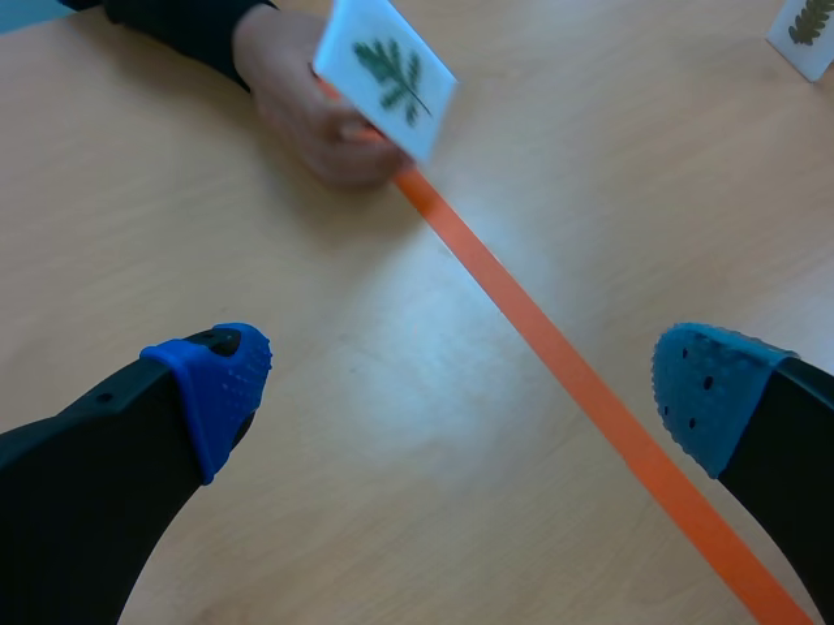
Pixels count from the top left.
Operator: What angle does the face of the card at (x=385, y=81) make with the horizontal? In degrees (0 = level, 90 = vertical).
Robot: 61 degrees.
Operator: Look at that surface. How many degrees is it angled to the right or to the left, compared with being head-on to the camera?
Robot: Right by 42 degrees.
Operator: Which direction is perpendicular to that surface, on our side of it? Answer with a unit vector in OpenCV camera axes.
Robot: (0.71, 0.18, -0.68)
